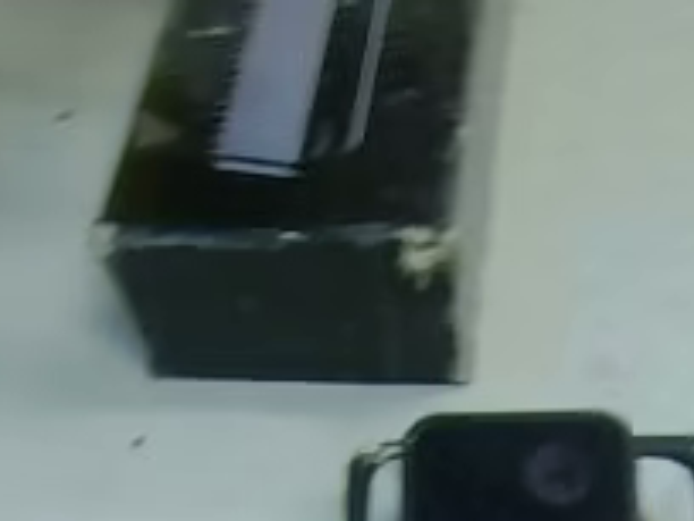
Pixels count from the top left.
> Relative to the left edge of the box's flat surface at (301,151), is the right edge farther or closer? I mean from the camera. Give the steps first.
Normal (right, down, forward): x=-0.14, y=-0.77, z=-0.63
Result: Closer.
